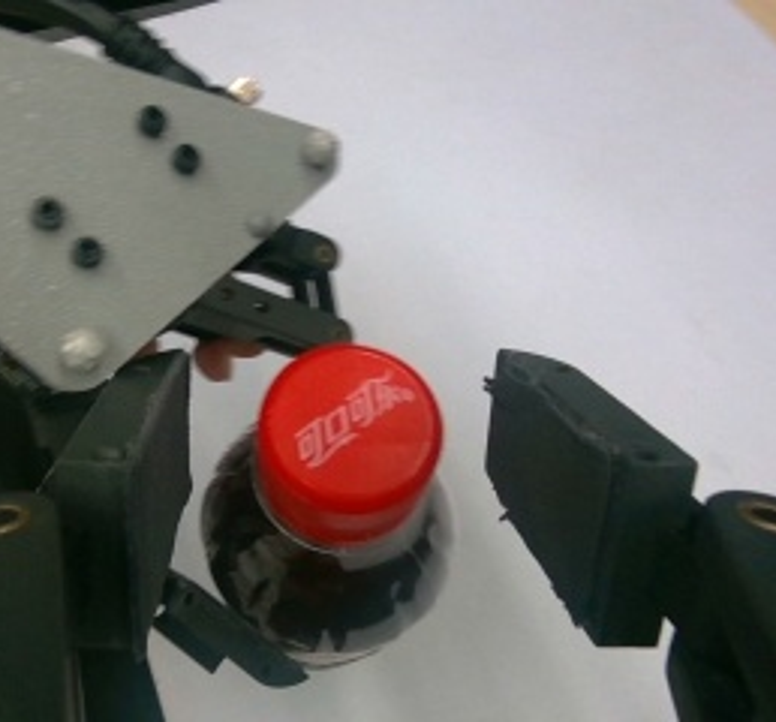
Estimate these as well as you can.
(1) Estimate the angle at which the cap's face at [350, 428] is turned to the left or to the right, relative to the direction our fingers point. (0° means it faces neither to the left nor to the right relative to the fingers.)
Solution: 0 deg
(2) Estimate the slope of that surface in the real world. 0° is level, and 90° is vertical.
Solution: 6 deg
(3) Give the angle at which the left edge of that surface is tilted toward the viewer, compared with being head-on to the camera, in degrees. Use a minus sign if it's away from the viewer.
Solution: 6
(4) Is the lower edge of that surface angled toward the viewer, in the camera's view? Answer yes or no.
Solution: yes
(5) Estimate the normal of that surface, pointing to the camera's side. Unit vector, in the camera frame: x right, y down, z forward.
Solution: [0.16, -0.34, -0.93]
